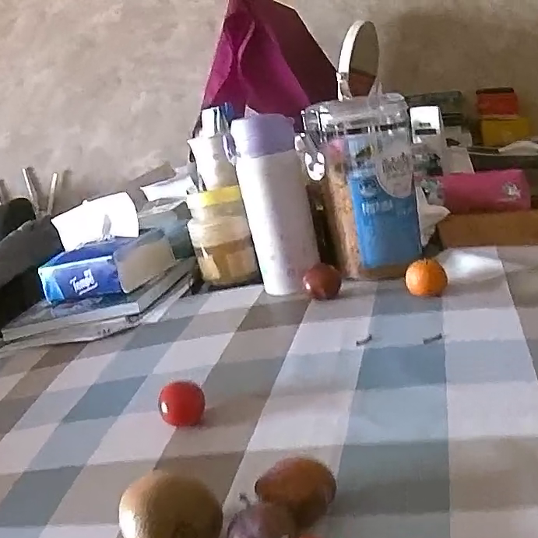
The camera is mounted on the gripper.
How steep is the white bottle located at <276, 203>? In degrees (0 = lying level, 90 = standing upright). 88 degrees
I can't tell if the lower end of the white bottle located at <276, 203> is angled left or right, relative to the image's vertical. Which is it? Right
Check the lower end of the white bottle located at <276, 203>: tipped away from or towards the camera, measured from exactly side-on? Away
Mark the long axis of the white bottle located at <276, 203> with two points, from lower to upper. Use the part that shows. <296, 293> and <256, 113>
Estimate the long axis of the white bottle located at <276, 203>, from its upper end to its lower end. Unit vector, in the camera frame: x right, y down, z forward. x=0.23, y=0.94, z=0.26
